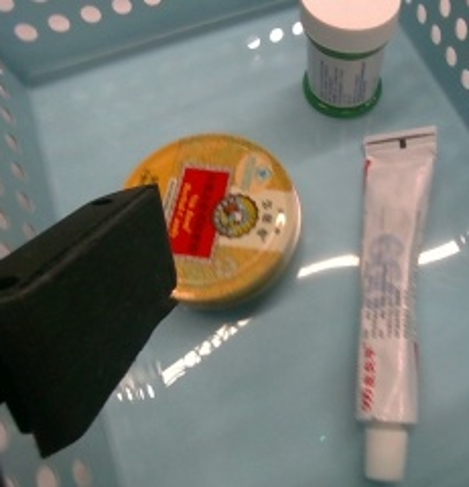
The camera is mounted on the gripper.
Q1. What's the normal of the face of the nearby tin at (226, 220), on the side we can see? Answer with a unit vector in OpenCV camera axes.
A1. [-0.23, -0.34, -0.91]

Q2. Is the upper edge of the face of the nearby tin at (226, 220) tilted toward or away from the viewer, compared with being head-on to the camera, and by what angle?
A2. 23 degrees away

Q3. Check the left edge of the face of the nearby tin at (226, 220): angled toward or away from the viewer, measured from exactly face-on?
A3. away

